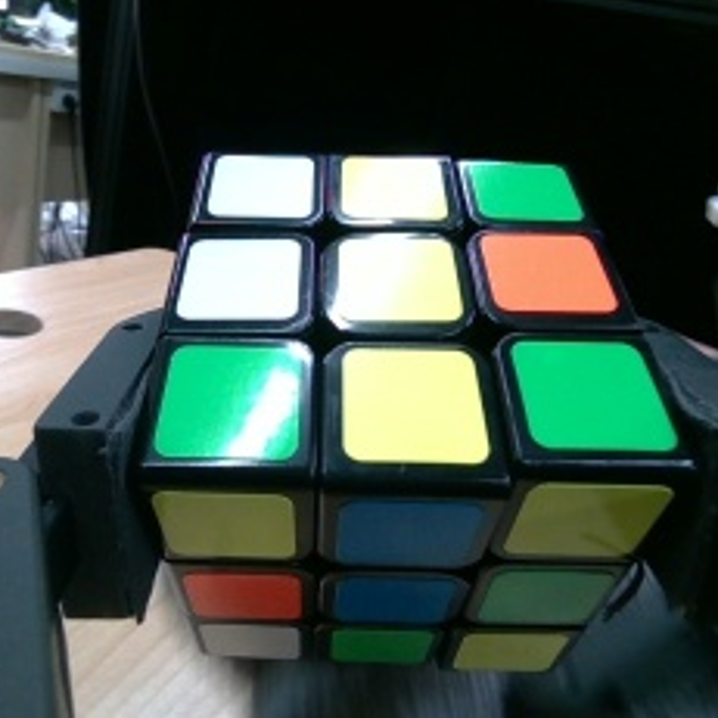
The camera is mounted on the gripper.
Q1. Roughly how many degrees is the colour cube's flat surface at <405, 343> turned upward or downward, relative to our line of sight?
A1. Up by 41°.

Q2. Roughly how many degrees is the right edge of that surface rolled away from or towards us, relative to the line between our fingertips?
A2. Towards by 2°.

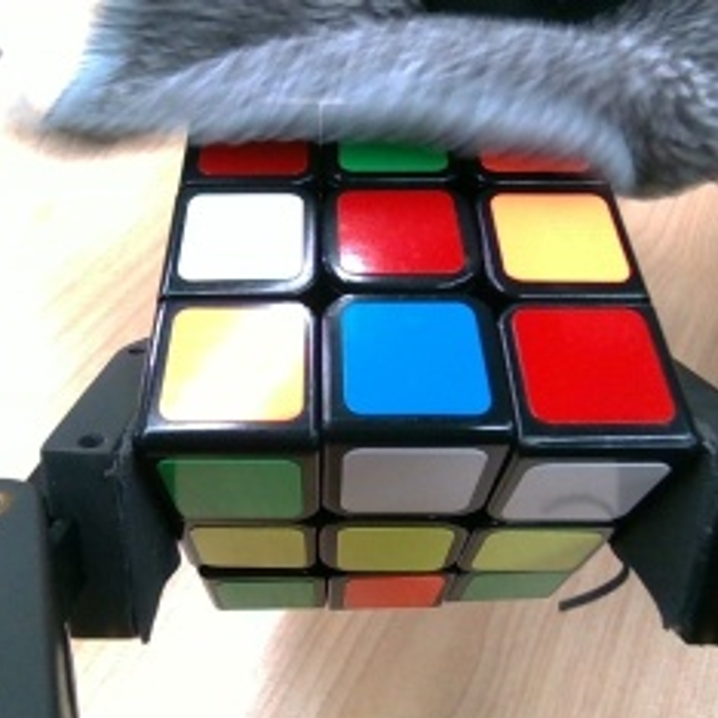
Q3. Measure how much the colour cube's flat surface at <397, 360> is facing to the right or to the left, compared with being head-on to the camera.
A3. Right by 8°.

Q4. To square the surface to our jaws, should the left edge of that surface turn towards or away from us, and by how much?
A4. Turn it away from us by 1°.

